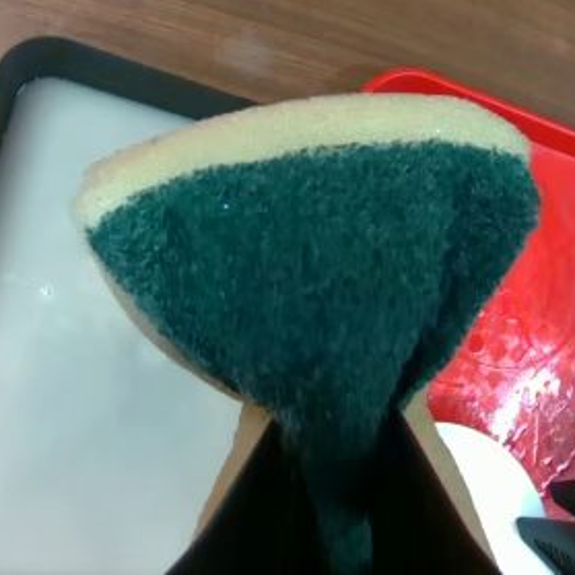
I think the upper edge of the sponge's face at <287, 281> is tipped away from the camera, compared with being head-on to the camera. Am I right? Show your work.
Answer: Normal (right, down, forward): x=0.00, y=0.28, z=-0.96
Result: no
